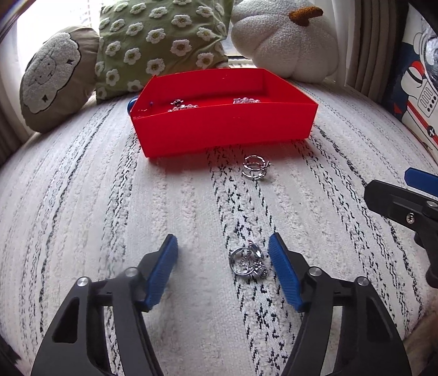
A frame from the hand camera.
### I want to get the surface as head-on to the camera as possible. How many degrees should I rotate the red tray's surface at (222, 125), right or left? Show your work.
Normal (right, down, forward): [0.16, 0.78, -0.61]
Result: turn it left by 12°

